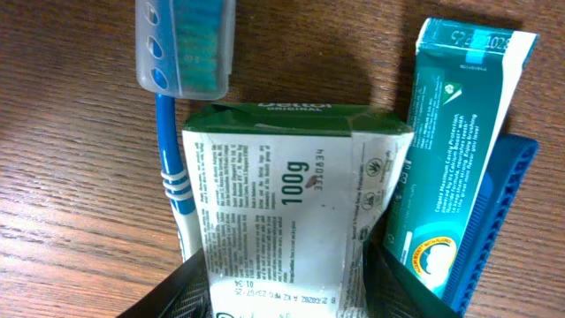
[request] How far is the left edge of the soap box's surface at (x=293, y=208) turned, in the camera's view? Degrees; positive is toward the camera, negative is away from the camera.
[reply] 4
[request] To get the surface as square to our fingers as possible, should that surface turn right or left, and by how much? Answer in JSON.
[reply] {"turn": "left", "degrees": 2}
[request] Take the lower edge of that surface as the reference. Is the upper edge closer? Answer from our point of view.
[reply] yep
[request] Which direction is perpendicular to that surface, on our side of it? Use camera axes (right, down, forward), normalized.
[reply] (0.03, 0.34, -0.94)
